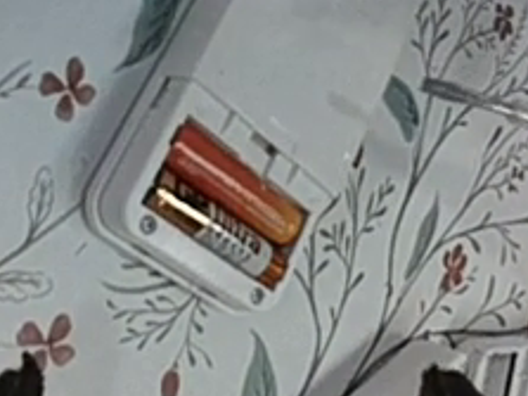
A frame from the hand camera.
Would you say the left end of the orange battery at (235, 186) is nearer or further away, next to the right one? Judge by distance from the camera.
nearer
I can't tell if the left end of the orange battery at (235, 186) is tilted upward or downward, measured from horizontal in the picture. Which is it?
up
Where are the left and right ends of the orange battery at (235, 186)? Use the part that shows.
(171, 138) and (299, 233)
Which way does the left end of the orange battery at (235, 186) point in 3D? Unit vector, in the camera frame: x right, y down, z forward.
(-0.62, -0.46, -0.63)
